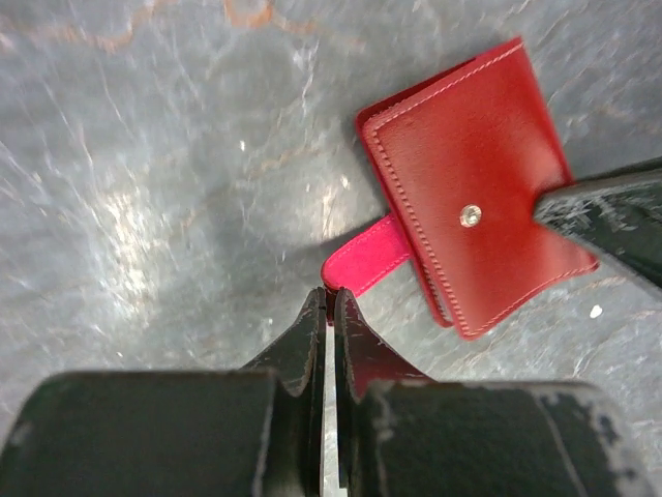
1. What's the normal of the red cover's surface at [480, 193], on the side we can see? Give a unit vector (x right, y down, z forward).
[0.25, 0.19, -0.95]
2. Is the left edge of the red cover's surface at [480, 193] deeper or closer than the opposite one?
closer
